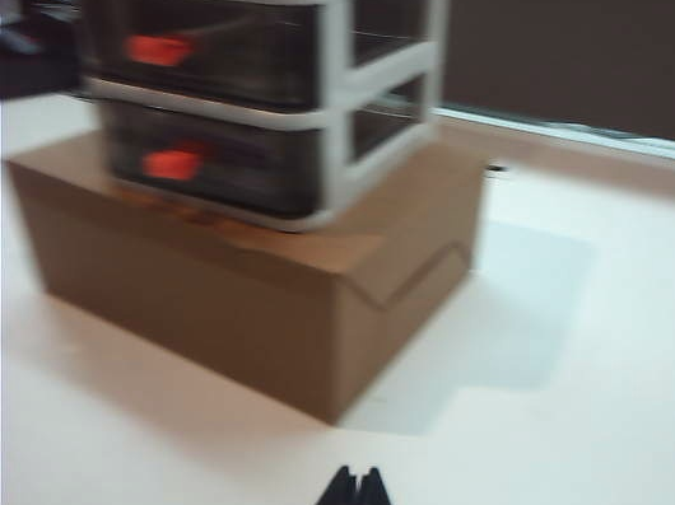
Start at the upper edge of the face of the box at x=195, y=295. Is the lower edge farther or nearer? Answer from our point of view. Farther.
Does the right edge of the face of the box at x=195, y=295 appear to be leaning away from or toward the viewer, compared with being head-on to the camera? Toward.
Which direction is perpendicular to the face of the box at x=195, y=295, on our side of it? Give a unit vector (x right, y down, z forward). x=-0.59, y=0.39, z=-0.70
